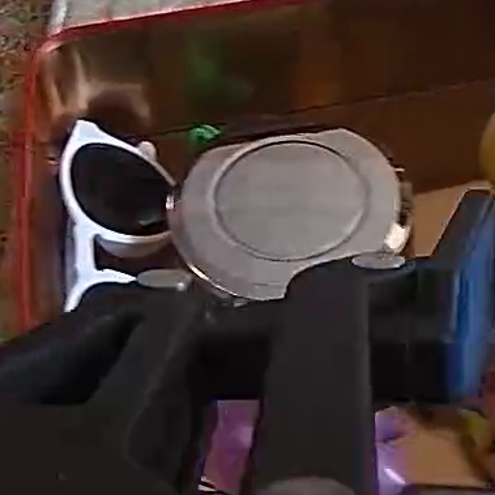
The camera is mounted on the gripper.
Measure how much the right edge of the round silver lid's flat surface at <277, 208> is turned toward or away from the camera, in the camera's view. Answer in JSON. {"direction": "toward", "degrees": 8}
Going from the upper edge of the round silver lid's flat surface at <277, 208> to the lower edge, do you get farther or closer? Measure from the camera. closer
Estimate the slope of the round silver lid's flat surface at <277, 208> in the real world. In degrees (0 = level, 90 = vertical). 1°
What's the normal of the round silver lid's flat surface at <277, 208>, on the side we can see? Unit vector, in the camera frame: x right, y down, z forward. x=-0.13, y=-0.60, z=-0.79
